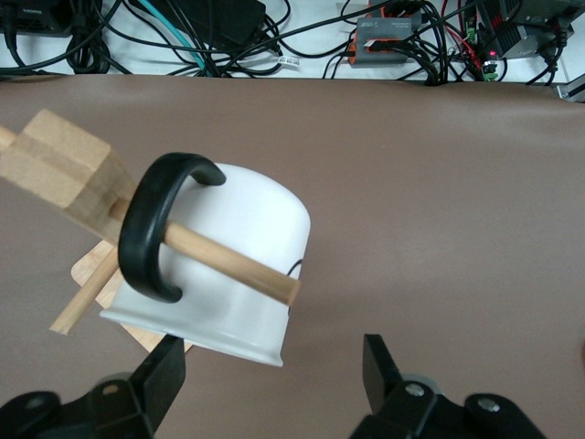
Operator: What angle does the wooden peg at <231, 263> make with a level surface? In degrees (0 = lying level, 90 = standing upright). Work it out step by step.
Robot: Ends: right <297, 294>; left <163, 231>
Axis, left to right (right, down, forward): x=0.90, y=0.38, z=-0.21
Up: x=0.20, y=-0.23, z=-0.95
Result: 17 deg
